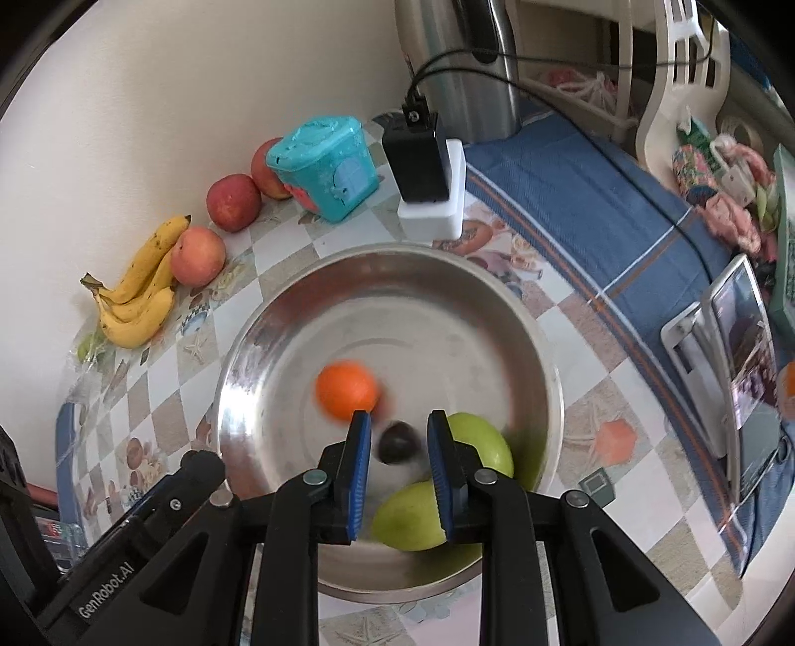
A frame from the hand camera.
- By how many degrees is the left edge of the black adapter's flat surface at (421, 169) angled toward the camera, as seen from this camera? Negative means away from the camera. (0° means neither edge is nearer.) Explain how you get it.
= Normal (right, down, forward): [-0.14, 0.91, -0.38]
Result: -7
